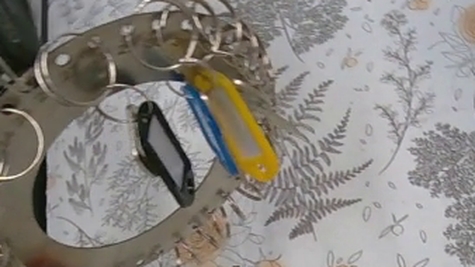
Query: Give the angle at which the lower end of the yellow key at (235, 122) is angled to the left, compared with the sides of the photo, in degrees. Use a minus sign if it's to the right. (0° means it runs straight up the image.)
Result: -28
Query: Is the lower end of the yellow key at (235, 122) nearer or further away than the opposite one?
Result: Further away
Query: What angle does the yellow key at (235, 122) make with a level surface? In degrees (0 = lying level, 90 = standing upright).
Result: 53 degrees
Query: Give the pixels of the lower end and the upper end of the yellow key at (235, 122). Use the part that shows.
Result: (267, 181) and (202, 60)
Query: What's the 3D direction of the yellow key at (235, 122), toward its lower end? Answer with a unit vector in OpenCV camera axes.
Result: [0.47, 0.85, 0.24]
